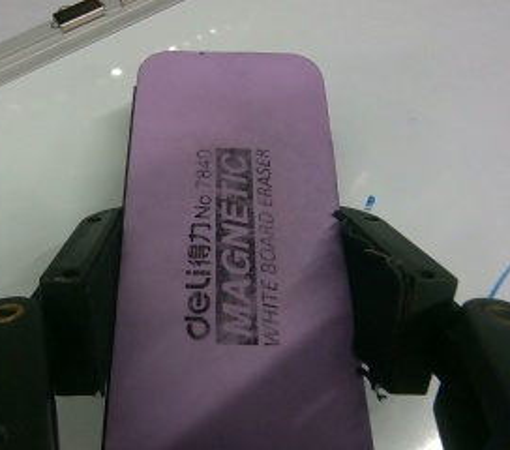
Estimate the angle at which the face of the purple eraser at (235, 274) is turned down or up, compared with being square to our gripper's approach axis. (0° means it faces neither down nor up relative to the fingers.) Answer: 40 degrees up
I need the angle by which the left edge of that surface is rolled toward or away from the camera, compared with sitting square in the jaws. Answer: 1 degree toward the camera
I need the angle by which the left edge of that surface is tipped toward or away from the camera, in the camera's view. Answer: 7 degrees toward the camera
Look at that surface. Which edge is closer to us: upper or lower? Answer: the lower edge
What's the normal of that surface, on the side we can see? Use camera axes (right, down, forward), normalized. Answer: x=0.17, y=-0.38, z=-0.91
